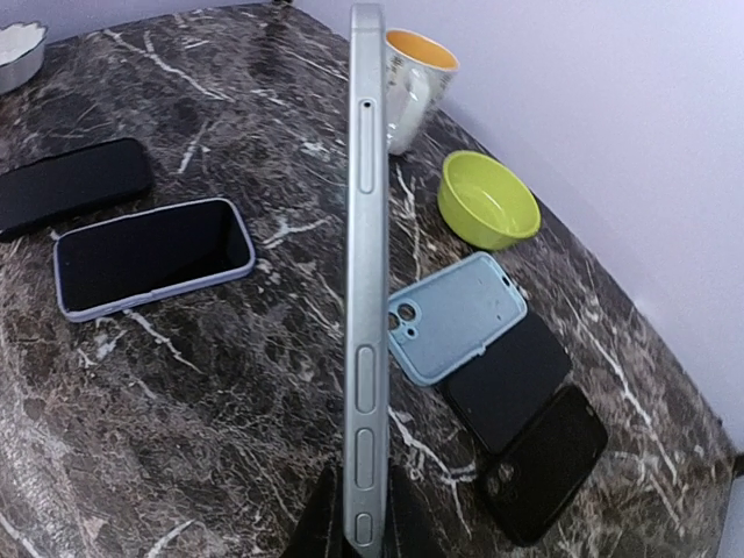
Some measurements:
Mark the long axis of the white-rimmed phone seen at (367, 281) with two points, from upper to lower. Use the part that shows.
(368, 5) and (364, 557)
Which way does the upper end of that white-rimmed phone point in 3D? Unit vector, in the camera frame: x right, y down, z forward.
[0.01, -0.99, 0.11]
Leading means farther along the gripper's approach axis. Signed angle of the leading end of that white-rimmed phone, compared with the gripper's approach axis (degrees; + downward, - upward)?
-58
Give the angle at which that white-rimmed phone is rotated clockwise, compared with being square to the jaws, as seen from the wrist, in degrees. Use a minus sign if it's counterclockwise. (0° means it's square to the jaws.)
1
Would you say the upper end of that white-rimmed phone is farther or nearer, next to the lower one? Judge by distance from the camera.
farther
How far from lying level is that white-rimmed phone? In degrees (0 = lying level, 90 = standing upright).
26 deg
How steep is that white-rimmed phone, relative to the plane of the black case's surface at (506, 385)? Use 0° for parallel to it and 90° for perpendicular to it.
26 deg
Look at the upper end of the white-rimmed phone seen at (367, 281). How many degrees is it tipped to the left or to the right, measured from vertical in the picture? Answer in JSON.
{"direction": "none", "degrees": 0}
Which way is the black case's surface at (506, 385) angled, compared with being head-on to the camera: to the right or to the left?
right
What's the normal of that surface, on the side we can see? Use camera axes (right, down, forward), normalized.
[0.35, -0.52, -0.77]
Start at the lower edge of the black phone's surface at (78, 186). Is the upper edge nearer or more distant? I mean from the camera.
more distant
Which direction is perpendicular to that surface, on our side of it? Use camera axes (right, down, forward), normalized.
[0.36, -0.52, -0.78]
